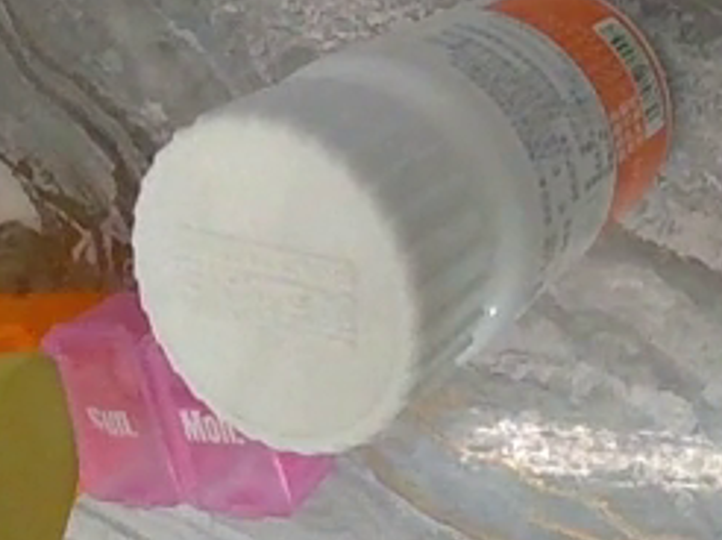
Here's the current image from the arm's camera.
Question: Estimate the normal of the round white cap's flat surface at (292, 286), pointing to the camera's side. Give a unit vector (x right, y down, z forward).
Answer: [-0.55, 0.38, -0.74]

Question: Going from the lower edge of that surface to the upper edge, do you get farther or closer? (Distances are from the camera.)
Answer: closer

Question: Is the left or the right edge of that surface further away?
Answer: the left edge

